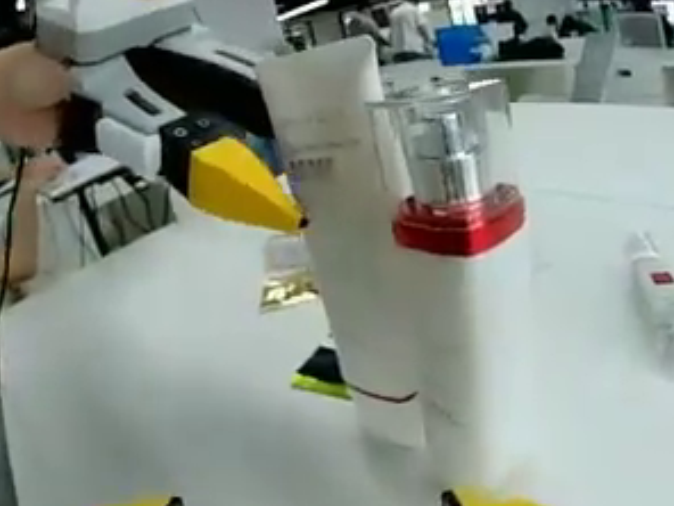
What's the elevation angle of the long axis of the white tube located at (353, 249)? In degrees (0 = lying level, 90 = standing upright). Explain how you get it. Ends: upper (302, 49); lower (398, 451)
Axis, lower to upper (right, down, forward): (-0.23, -0.92, -0.32)
Up: (-0.23, -0.90, -0.38)
Result: 87 degrees
